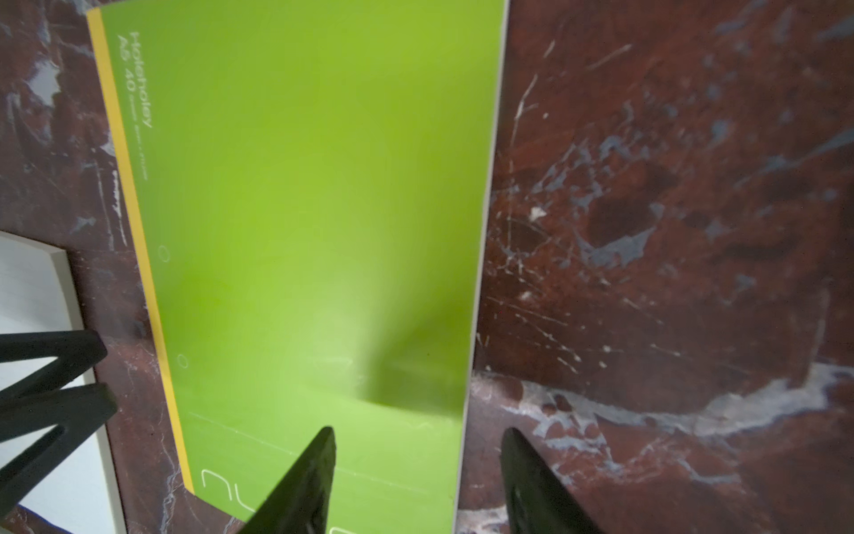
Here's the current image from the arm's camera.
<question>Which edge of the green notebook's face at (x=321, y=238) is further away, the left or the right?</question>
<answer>left</answer>
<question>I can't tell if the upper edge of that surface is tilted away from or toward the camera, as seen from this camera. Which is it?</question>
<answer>toward</answer>
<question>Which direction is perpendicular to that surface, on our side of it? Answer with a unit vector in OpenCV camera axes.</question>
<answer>(-0.23, 0.25, -0.94)</answer>
